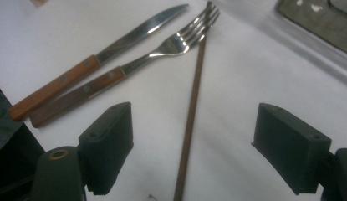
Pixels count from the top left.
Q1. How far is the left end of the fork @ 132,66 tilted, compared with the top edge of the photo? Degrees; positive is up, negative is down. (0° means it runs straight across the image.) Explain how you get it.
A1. Ends: left 31,123; right 222,18
Result: -29

